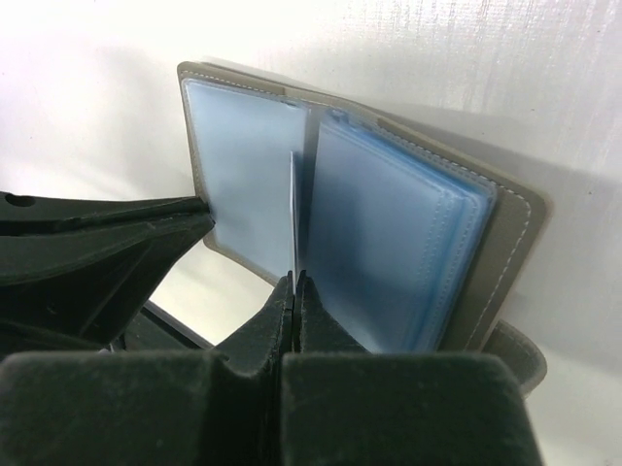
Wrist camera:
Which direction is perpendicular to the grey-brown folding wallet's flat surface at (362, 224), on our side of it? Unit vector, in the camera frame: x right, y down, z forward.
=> [-0.71, 0.36, -0.61]
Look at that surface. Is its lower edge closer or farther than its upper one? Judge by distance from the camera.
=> farther
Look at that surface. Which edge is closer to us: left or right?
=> the right edge
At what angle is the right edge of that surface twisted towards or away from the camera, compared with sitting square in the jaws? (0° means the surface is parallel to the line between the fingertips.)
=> towards the camera by 45 deg
